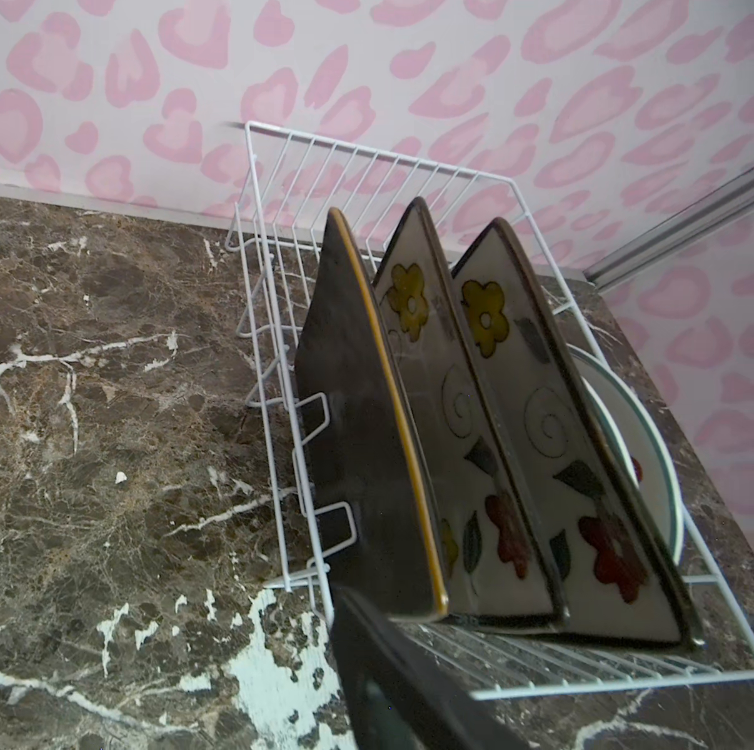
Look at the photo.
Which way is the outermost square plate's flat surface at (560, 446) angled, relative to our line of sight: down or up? down
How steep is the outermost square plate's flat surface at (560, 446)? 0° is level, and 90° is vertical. 63°
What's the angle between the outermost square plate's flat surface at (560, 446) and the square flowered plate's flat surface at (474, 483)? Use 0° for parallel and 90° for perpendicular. 5°
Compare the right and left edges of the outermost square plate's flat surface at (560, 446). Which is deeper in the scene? the left edge
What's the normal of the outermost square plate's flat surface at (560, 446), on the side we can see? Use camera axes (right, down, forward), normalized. x=-0.96, y=0.08, z=-0.26
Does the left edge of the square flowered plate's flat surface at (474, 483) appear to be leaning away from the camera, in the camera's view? yes
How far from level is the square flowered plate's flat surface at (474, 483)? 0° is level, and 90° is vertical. 67°
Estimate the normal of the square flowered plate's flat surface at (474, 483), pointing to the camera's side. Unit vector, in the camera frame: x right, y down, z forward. x=-0.95, y=0.02, z=-0.31
